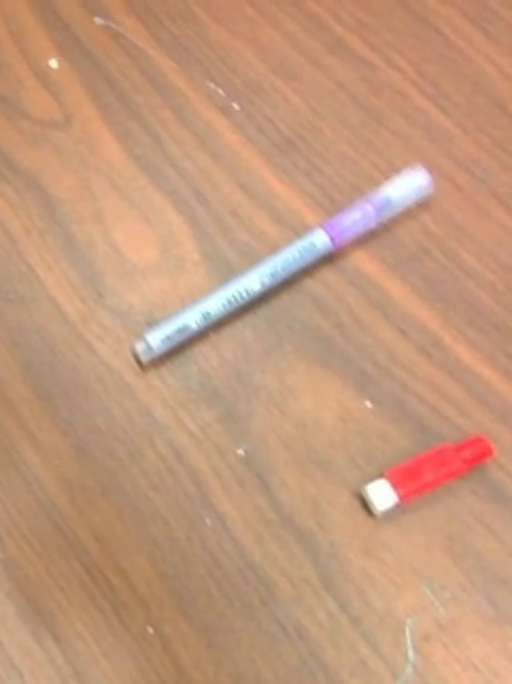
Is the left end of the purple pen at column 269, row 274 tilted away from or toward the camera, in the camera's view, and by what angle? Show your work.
Ends: left column 135, row 358; right column 430, row 175
Axis, right to left (right, down, forward): [-0.83, 0.52, -0.21]
Result: 15° toward the camera

